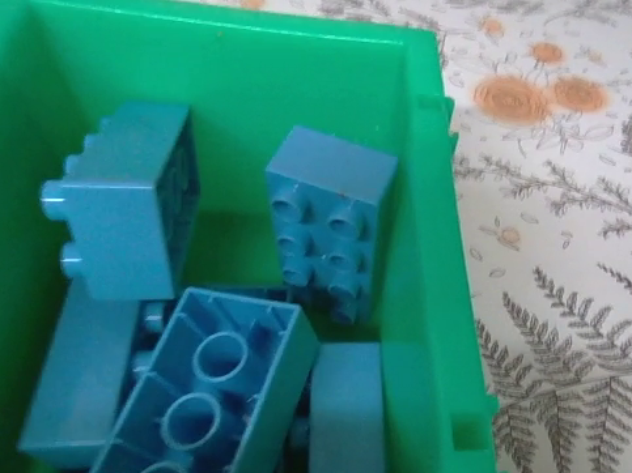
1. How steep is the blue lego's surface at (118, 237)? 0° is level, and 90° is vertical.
73°
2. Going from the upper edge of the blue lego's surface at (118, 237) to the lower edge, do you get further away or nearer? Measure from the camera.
Further away
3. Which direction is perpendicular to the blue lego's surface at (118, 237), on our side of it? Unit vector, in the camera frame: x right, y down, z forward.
(0.06, 0.56, -0.83)
